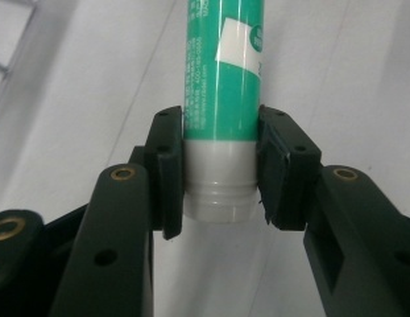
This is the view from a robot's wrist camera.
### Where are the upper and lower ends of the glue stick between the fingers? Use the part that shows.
(225, 0) and (218, 222)

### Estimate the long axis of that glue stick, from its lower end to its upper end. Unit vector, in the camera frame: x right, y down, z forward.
[0.03, -0.99, -0.13]

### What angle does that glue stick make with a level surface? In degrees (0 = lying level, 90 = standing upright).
16 degrees

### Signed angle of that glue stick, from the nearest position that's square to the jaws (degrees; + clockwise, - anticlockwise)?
1

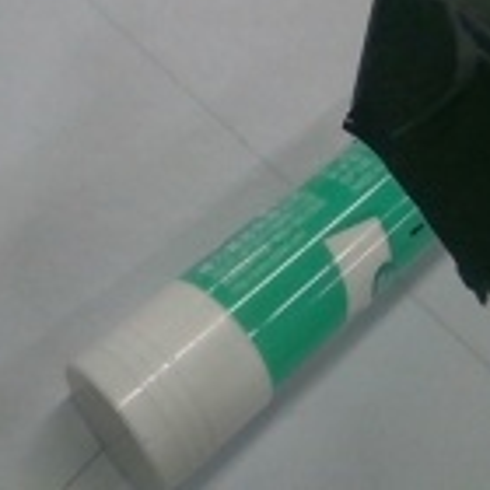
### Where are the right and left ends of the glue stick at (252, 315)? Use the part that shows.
(400, 181) and (102, 447)

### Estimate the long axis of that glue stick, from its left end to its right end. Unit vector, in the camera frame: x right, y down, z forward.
[0.68, -0.59, 0.43]

